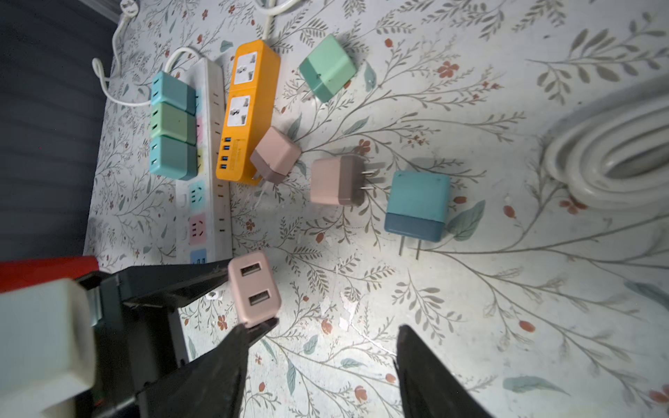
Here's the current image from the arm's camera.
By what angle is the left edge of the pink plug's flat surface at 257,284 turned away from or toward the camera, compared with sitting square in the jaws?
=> 17° toward
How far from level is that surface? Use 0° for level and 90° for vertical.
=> 52°
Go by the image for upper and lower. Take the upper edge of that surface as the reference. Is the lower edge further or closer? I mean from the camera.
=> closer
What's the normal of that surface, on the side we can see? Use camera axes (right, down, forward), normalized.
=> [0.33, -0.49, -0.81]
